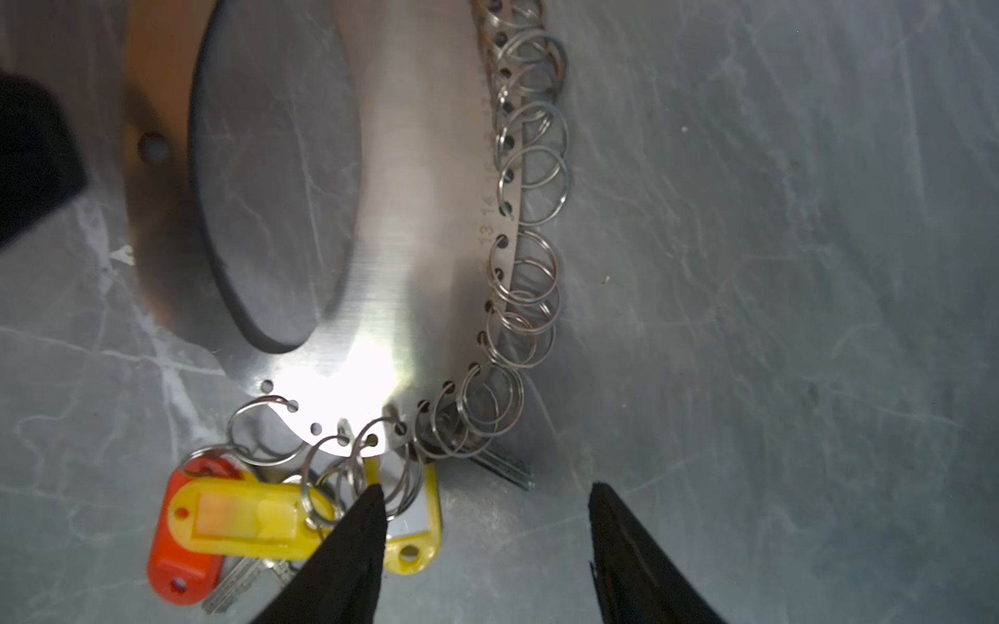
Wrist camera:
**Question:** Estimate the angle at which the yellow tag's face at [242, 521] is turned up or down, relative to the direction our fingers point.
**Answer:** 27 deg up

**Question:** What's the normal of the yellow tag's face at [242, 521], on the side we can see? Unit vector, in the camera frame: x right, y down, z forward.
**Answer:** (0.10, 0.02, -0.99)

